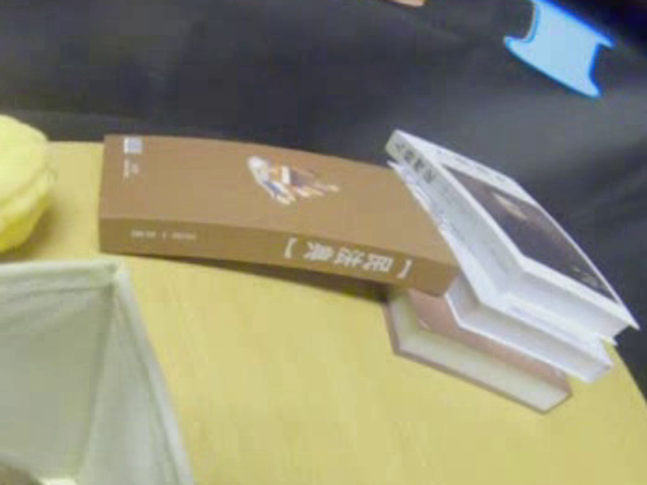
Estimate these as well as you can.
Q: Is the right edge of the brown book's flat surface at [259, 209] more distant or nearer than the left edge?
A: more distant
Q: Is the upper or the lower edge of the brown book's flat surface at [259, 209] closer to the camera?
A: lower
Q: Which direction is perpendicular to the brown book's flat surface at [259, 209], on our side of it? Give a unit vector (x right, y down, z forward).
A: [0.27, -0.78, -0.57]
